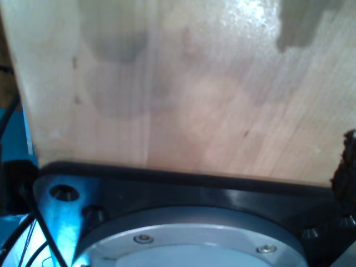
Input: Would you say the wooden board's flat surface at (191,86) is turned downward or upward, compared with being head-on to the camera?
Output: Down.
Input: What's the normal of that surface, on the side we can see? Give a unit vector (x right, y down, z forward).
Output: (-0.02, 0.69, -0.72)
